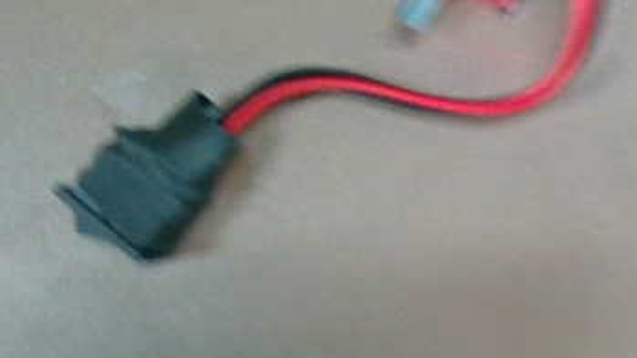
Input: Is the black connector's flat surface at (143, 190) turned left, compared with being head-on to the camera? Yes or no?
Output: yes
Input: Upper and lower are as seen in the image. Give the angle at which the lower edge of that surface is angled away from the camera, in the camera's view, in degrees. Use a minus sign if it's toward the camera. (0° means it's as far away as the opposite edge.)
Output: 2
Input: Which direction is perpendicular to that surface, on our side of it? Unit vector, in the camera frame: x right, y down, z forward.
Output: x=-0.25, y=0.00, z=-0.97
